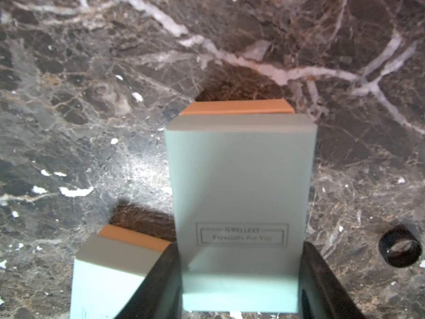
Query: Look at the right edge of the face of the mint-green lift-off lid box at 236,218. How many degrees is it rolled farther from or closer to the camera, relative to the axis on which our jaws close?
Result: 0 degrees
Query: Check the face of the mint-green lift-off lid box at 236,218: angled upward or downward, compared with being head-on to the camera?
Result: Down
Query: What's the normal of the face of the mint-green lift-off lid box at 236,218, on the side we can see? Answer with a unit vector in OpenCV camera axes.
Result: (-0.12, 0.39, -0.91)
